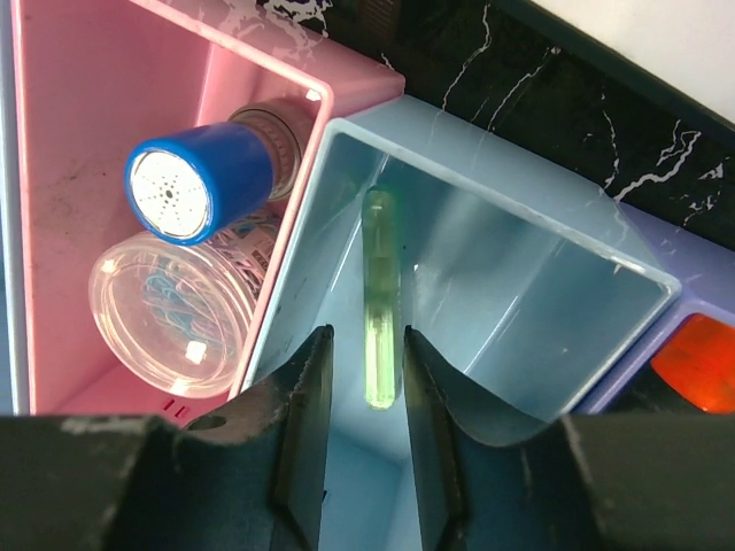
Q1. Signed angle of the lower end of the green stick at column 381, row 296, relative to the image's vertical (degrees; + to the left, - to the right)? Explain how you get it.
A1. Ends: lower column 383, row 409; upper column 378, row 186
Result: -1

